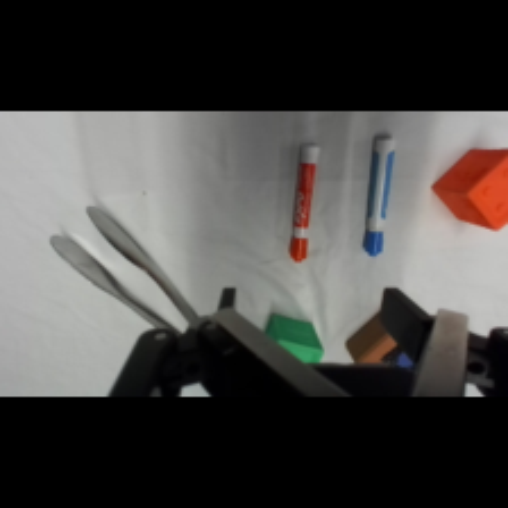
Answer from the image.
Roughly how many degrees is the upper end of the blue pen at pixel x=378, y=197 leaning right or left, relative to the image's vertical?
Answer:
7 degrees right
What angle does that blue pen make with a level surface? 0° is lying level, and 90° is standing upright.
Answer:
1 degree
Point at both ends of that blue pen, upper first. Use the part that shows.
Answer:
x=385, y=134 and x=371, y=255
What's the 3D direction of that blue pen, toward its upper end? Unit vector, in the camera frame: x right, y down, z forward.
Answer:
x=-0.02, y=-0.95, z=-0.31
